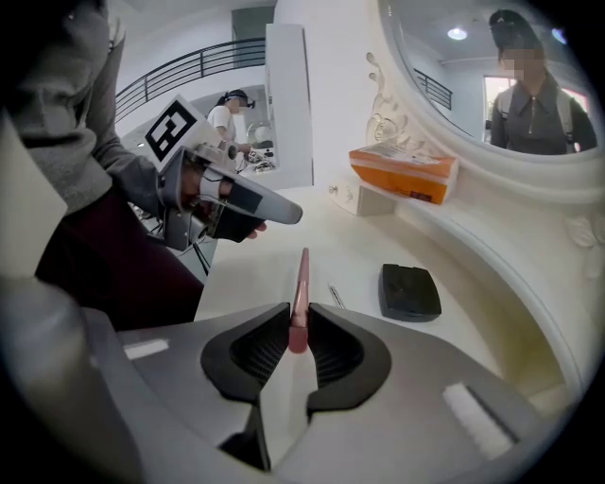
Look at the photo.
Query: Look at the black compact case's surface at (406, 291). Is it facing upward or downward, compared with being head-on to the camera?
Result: Upward.
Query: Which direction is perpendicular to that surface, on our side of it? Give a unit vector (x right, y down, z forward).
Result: [-0.08, -0.79, -0.60]
